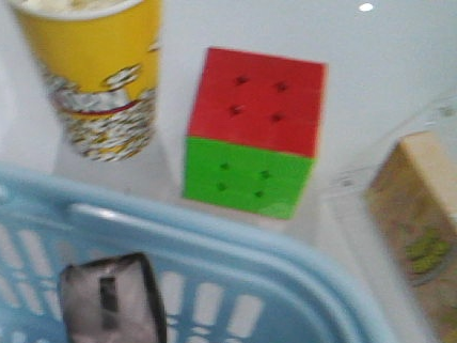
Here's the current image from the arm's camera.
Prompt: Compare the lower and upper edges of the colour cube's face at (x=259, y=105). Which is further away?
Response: upper

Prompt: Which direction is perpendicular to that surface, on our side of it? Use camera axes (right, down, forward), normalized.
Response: [0.14, -0.56, -0.82]

